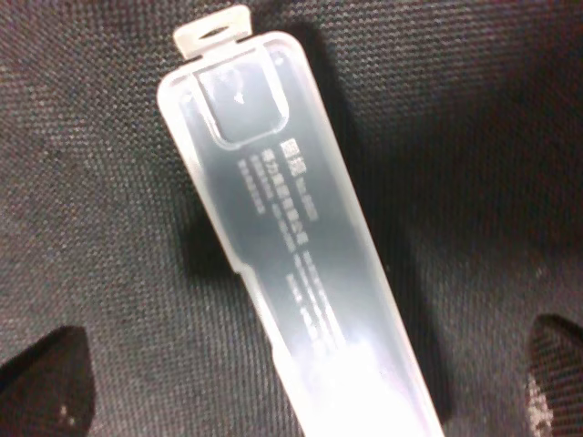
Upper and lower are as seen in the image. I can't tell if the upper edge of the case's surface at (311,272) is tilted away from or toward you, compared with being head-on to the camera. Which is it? Toward me
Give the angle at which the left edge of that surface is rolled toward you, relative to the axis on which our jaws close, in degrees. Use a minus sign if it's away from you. 4
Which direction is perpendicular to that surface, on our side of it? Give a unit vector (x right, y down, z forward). x=0.07, y=0.33, z=-0.94
